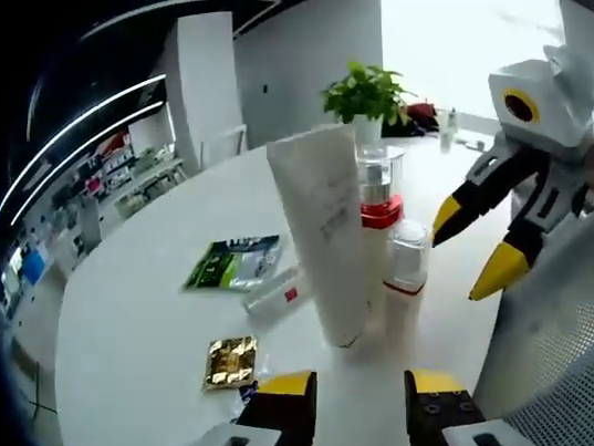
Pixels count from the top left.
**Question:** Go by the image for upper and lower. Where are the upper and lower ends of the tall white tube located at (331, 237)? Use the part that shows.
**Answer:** (312, 128) and (352, 346)

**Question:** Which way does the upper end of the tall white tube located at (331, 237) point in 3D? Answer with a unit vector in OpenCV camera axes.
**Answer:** x=-0.23, y=-0.88, z=-0.41

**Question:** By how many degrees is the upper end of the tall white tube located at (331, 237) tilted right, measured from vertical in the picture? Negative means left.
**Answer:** -11

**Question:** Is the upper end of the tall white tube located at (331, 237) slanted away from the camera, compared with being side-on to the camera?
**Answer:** no

